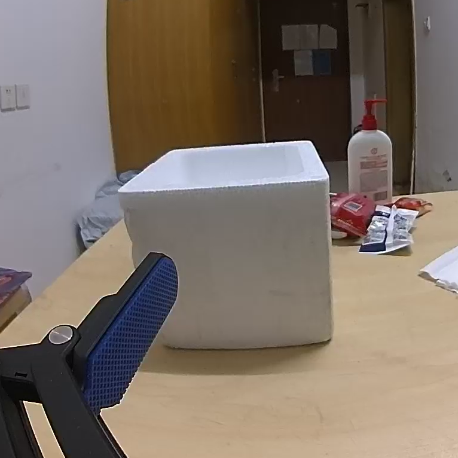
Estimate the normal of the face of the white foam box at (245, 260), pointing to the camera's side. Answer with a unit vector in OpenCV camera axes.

x=-0.12, y=0.39, z=-0.91

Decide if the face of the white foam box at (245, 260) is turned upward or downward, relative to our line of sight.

Downward.

